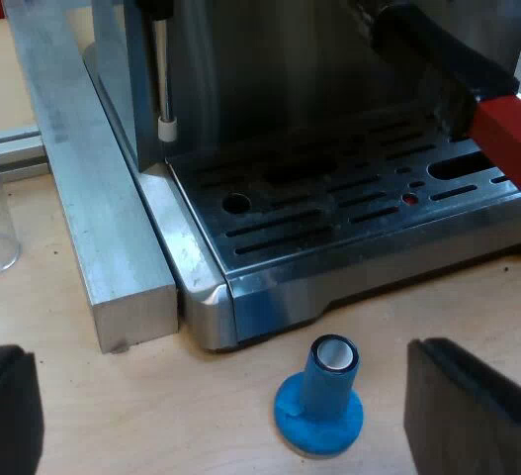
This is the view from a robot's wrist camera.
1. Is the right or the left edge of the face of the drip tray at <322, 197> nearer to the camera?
Left.
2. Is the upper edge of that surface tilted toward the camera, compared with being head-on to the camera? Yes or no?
No.
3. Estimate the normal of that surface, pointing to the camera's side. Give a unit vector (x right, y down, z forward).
(0.08, -0.68, -0.73)
